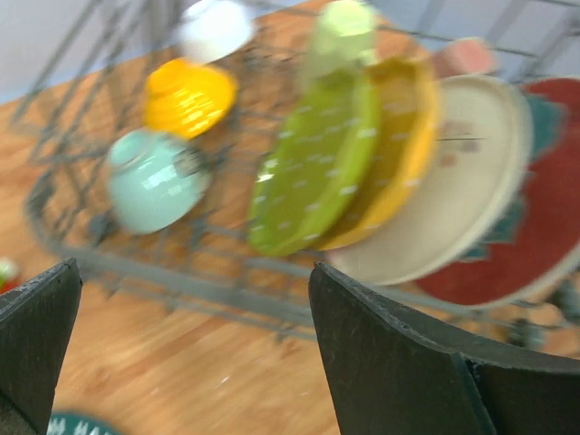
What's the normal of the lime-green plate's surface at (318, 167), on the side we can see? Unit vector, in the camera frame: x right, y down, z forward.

(-0.87, -0.37, -0.33)

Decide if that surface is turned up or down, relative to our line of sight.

up

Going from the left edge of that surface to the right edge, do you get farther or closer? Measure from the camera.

closer

